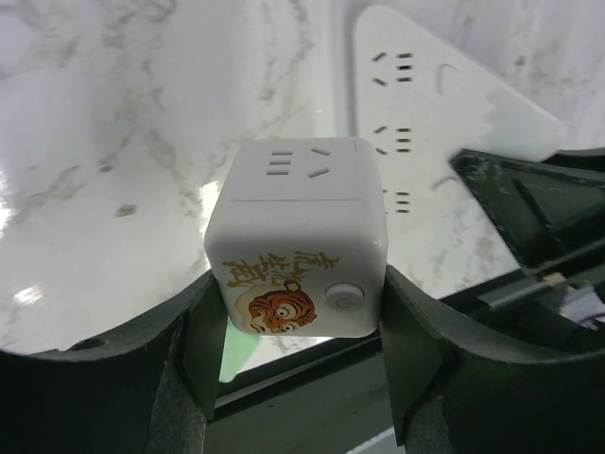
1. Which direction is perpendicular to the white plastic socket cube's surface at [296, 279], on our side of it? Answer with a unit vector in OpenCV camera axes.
[-0.06, 0.63, -0.78]
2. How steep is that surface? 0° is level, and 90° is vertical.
37 degrees
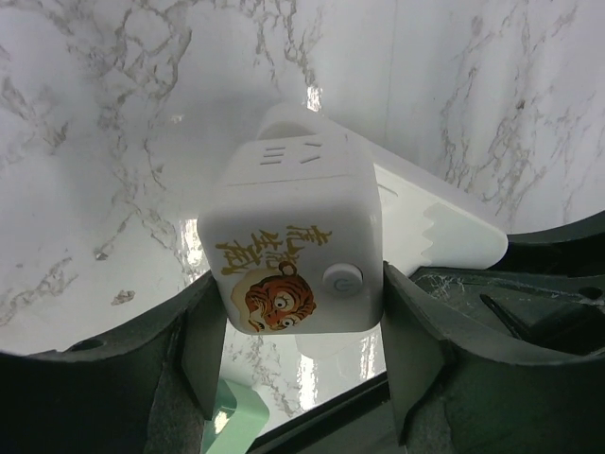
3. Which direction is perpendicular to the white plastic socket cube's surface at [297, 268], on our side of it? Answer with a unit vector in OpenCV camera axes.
[-0.01, 0.52, -0.86]
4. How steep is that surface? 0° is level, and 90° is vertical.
35 degrees
